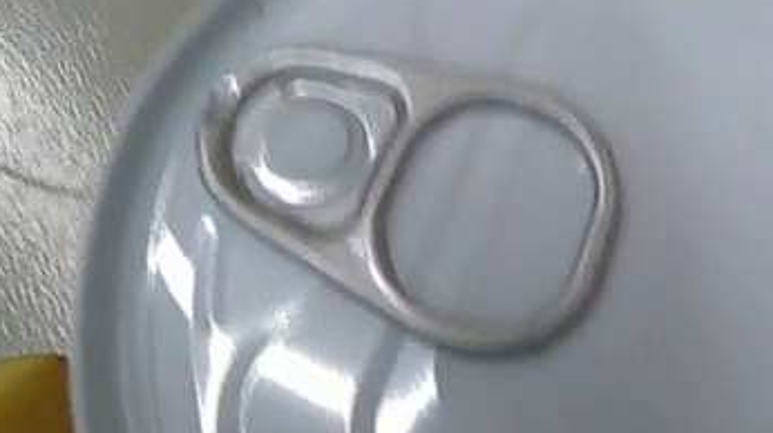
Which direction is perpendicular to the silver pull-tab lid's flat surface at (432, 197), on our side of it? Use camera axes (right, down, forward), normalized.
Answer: (-0.17, -0.27, -0.95)
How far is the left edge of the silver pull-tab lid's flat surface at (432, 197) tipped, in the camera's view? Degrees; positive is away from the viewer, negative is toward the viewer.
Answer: 7
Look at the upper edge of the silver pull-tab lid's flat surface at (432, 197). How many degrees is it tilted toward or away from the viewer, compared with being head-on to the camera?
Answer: 17° away.
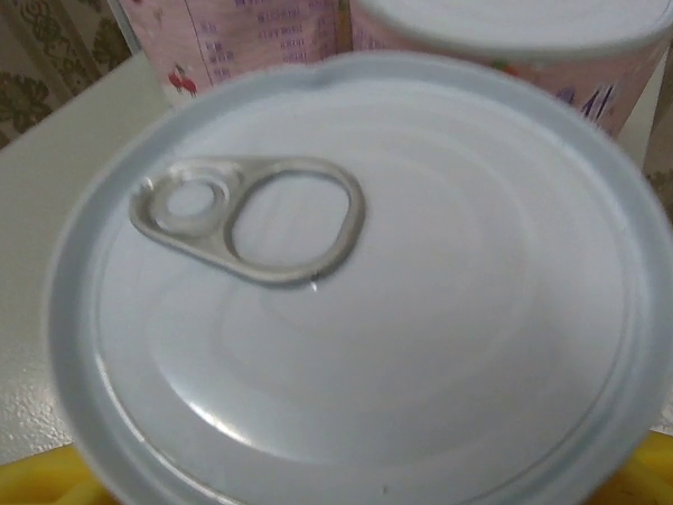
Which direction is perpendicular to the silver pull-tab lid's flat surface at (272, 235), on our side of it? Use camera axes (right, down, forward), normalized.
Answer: (-0.07, -0.55, -0.83)
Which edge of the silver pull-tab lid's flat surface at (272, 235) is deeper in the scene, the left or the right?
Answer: Left.
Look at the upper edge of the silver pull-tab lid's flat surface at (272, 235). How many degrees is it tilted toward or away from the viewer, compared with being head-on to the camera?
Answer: 36° away.
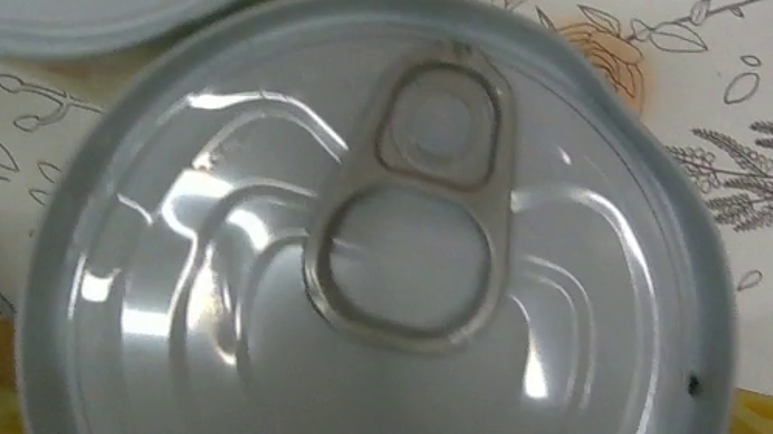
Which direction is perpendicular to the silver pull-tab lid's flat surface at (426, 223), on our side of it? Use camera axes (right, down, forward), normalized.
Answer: (0.02, -0.11, -0.99)
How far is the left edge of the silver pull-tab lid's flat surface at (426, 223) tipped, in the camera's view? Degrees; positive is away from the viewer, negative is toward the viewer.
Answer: -5
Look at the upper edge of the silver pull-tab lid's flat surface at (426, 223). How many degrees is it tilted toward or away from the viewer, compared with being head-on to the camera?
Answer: 5° away.
